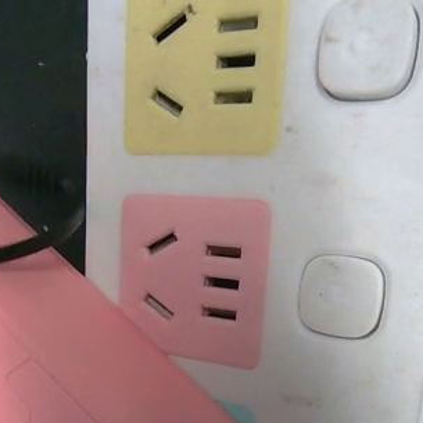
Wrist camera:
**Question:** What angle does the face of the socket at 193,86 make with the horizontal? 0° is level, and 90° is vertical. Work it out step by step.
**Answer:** Normal (right, down, forward): x=-0.38, y=0.00, z=-0.93
Up: x=-0.38, y=0.00, z=-0.92
Result: 0 deg.

